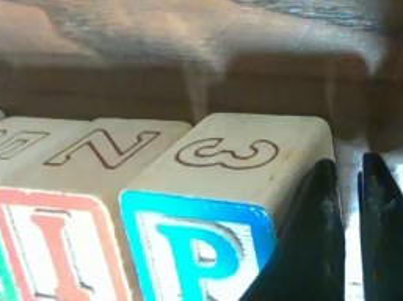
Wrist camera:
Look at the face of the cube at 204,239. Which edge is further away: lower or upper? Lower
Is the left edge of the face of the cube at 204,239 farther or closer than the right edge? Farther
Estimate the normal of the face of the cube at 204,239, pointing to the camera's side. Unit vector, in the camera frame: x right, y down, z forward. [-0.46, 0.48, -0.74]
